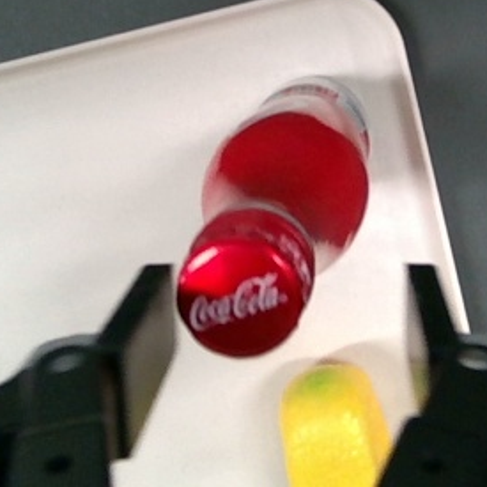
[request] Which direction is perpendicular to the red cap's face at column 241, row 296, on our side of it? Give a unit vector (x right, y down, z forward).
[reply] x=-0.07, y=0.28, z=-0.96
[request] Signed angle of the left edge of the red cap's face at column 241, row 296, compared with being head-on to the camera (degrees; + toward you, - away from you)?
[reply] -5
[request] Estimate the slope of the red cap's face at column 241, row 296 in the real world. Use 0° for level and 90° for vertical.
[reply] 4°
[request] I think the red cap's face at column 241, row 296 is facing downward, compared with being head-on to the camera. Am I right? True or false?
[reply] True
